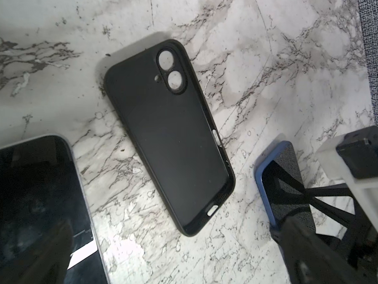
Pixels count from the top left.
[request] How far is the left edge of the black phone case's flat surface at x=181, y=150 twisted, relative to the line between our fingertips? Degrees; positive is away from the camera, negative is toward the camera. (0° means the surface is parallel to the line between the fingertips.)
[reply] -31
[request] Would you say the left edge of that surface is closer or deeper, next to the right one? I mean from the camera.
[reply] closer
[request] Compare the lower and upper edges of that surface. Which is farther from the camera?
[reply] lower
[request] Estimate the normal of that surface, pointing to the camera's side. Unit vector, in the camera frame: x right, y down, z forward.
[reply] [0.58, 0.09, -0.81]
